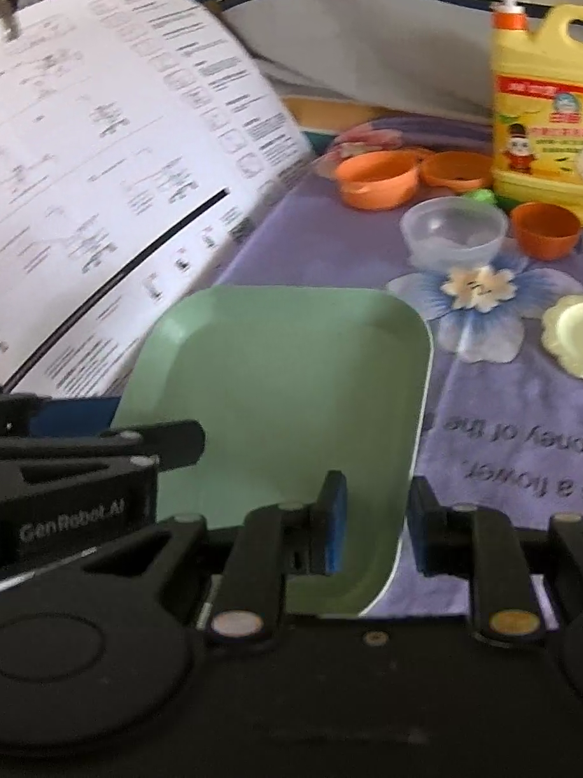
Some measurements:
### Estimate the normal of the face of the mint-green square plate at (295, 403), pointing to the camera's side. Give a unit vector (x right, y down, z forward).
[-0.40, -0.41, -0.82]

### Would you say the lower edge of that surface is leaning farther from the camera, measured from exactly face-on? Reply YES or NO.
NO

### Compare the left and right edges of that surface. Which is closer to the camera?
right

